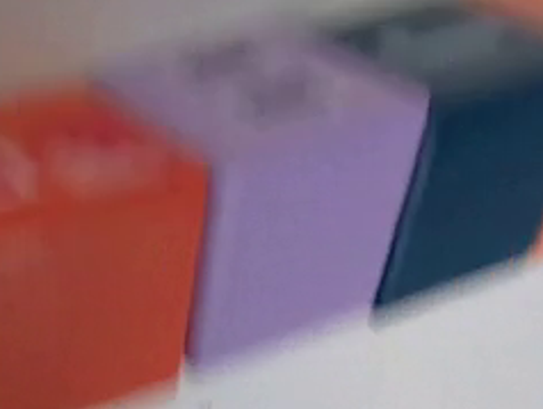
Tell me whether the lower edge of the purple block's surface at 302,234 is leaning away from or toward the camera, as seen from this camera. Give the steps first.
Normal (right, down, forward): (0.62, 0.43, -0.66)
Result: Away from the camera
